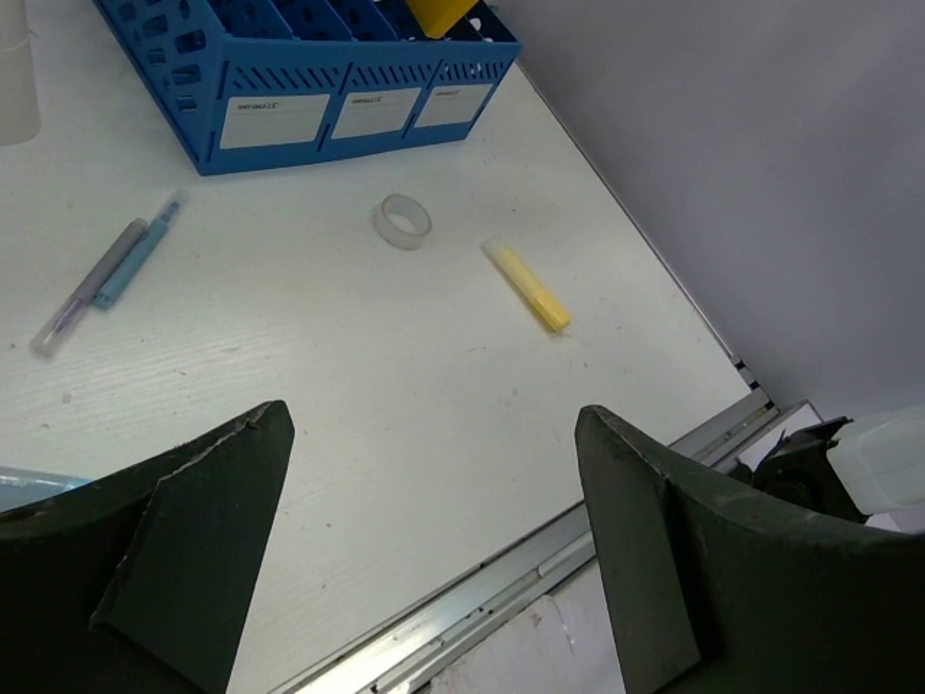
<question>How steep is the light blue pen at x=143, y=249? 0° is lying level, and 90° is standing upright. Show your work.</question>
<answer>Ends: lower x=98, y=308; upper x=186, y=191
Axis, upper to lower (right, down, forward): x=-0.13, y=0.75, z=-0.64
Up: x=0.46, y=-0.49, z=-0.74
Result: 2 degrees</answer>
